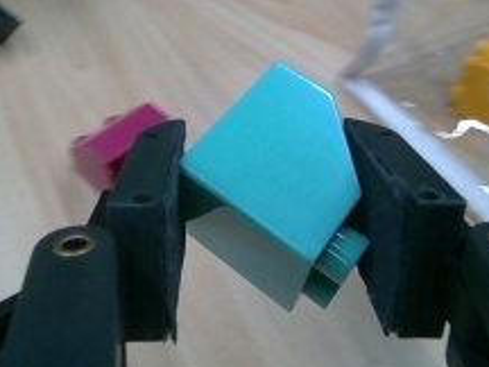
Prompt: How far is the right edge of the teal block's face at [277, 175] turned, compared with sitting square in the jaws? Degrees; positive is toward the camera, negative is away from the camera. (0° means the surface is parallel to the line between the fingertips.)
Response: -5

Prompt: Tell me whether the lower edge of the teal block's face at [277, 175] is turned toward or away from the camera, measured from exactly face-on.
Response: Toward the camera

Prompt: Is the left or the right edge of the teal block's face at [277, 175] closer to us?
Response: The left edge

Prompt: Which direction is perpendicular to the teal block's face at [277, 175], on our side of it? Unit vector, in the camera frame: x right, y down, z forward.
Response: (0.13, -0.50, -0.86)

